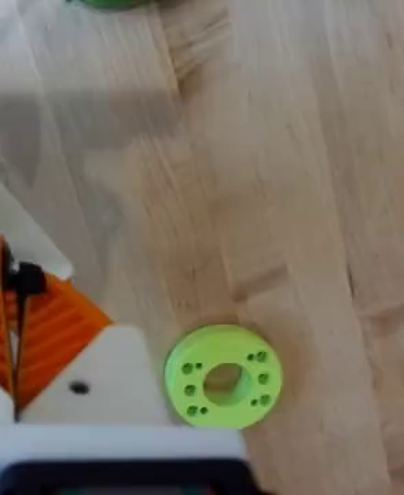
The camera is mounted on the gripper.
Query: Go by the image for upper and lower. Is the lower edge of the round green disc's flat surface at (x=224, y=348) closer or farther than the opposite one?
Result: farther
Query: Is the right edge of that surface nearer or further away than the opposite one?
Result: further away
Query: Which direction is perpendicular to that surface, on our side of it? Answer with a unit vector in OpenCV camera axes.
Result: (0.32, 0.24, -0.92)
